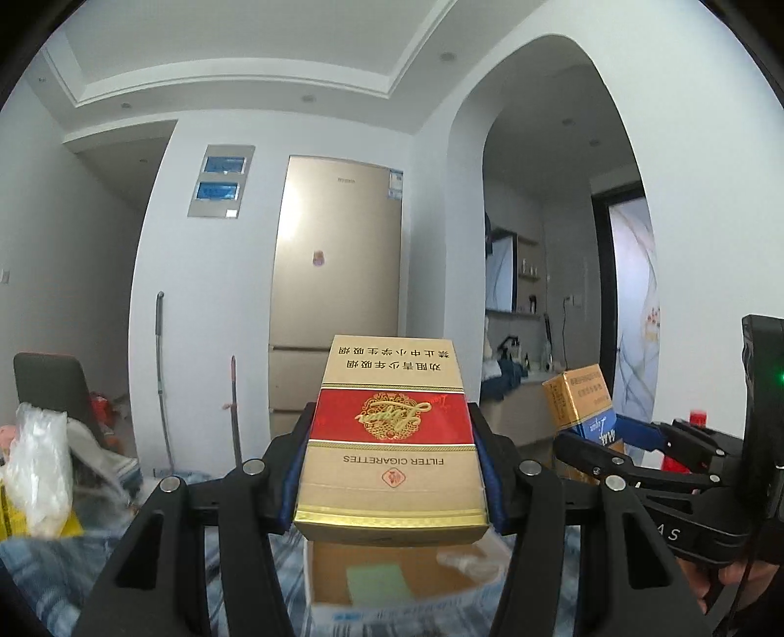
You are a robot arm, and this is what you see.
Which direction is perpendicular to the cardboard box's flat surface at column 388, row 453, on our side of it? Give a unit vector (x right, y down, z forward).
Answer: (0.02, -0.84, -0.54)
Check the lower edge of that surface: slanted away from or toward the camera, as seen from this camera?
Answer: Toward the camera
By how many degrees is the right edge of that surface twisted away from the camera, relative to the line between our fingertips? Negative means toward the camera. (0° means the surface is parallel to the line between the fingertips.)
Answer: 0
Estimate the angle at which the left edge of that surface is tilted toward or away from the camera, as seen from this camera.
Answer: 1 degree toward the camera
